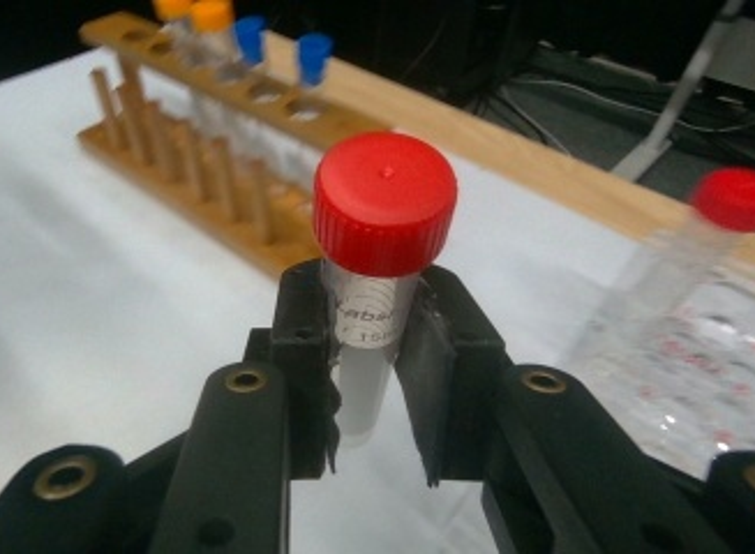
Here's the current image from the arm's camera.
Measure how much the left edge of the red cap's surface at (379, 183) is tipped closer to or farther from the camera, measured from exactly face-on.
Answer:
Closer to the camera by 7 degrees.
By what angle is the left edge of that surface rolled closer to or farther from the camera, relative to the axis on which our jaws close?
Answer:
Farther from the camera by 1 degree.
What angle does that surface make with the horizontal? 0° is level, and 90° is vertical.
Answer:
10 degrees.
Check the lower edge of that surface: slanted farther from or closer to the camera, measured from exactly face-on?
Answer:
Closer to the camera.
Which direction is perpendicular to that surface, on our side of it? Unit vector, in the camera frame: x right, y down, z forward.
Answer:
(0.09, -0.54, -0.84)
